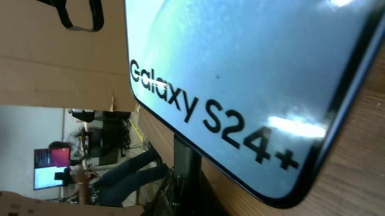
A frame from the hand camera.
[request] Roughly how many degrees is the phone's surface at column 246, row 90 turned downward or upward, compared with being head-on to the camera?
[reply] 11 degrees down
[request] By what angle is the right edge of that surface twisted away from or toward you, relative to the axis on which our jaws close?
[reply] 49 degrees toward
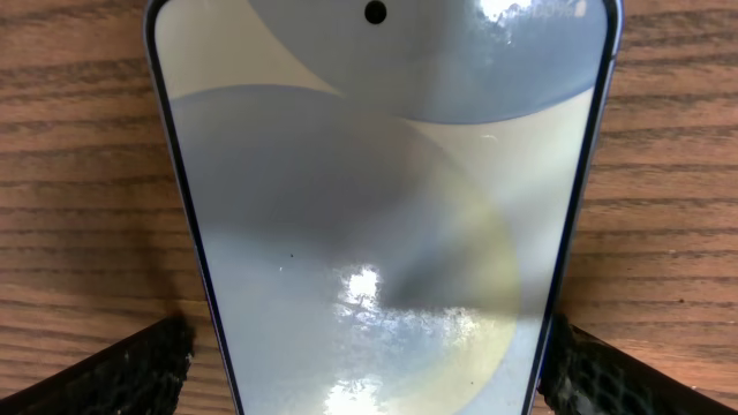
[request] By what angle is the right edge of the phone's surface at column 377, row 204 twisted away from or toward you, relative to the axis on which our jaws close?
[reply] 1 degree toward
